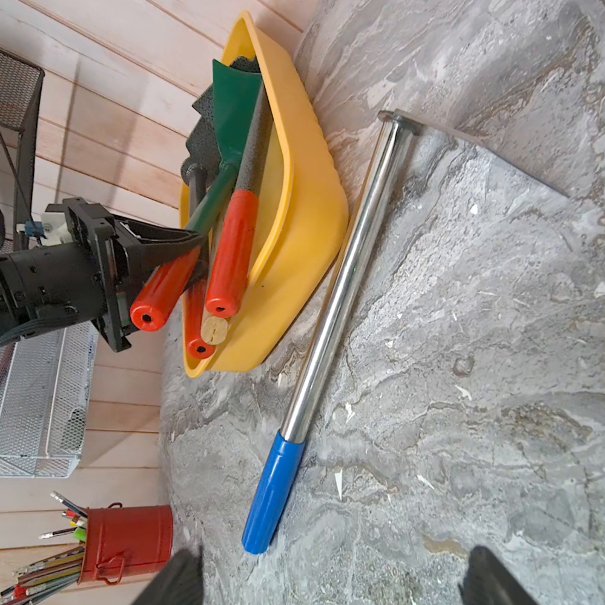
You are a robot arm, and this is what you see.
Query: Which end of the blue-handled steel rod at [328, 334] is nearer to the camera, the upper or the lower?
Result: Upper.
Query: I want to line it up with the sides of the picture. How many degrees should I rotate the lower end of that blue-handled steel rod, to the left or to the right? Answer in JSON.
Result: {"turn": "right", "degrees": 19}
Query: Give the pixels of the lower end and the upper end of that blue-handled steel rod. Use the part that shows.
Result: [250, 553] and [405, 114]
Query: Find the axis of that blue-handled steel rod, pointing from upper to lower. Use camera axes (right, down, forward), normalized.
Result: x=-0.33, y=0.92, z=0.20
